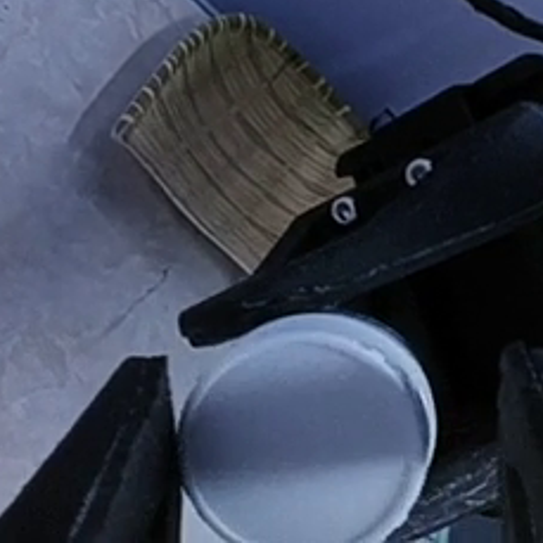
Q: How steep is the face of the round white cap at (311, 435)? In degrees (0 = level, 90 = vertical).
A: 60°
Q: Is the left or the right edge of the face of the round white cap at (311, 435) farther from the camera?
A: Left
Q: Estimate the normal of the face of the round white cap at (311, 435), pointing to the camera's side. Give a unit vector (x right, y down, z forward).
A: x=-0.18, y=0.01, z=-0.98
